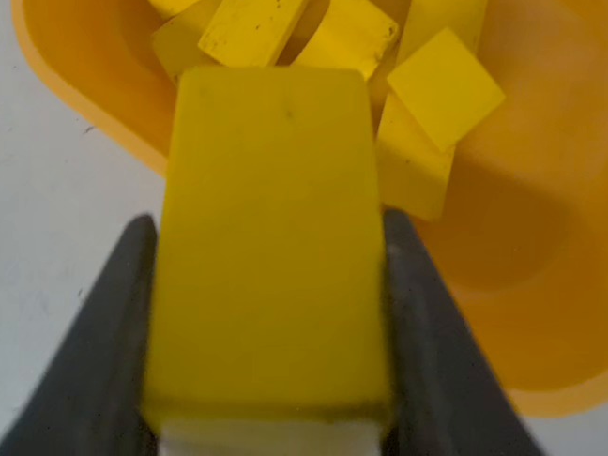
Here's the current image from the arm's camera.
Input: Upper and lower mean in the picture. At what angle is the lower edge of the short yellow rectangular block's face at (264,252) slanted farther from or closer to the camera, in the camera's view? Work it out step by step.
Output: Normal (right, down, forward): (0.07, -0.26, -0.96)
Result: 13 deg closer
